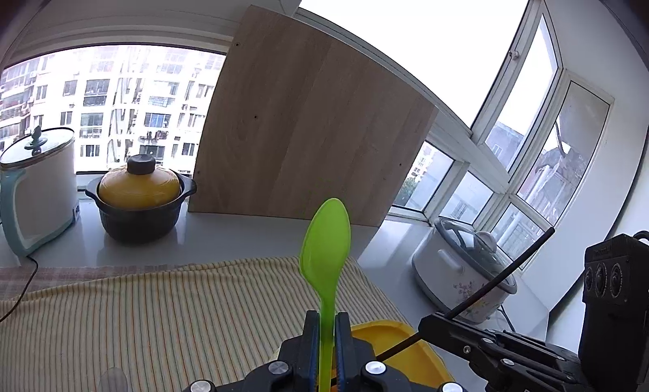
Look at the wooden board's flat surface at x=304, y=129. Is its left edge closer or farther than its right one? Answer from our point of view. closer
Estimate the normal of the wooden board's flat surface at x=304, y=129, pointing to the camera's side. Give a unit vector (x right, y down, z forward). x=0.48, y=0.45, z=-0.75
